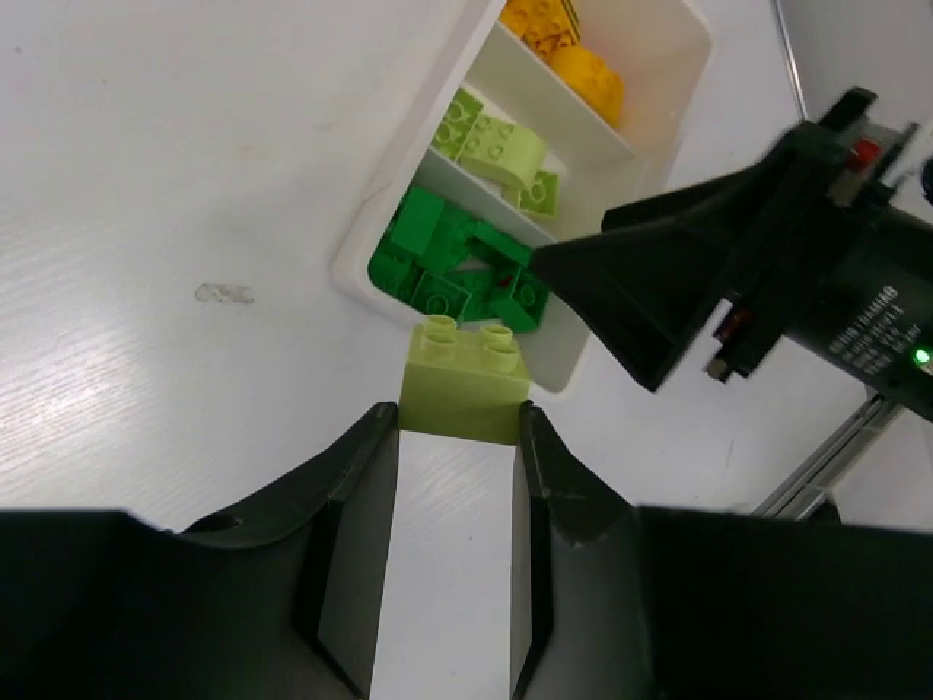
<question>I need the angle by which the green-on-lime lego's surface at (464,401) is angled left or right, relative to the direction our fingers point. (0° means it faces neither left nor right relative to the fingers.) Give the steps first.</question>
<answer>Normal (right, down, forward): (0.04, 0.46, -0.89)
Fingers: (0.01, -0.77, 0.64)
Result: right by 3°</answer>
